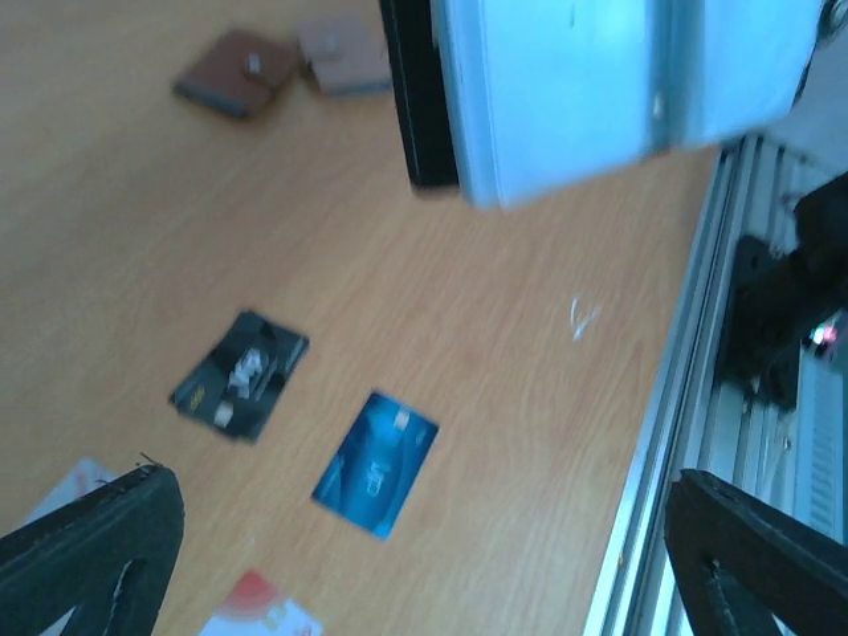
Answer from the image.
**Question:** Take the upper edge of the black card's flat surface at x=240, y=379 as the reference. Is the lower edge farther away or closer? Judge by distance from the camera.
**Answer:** Closer

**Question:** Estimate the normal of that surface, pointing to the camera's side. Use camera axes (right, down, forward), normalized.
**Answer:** (0.24, -0.50, -0.84)

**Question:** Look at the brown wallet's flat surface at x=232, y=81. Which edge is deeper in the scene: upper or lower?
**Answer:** The upper edge

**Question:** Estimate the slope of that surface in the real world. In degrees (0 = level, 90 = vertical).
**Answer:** 2°

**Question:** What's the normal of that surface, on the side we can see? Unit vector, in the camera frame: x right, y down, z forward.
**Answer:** (0.22, -0.48, -0.85)

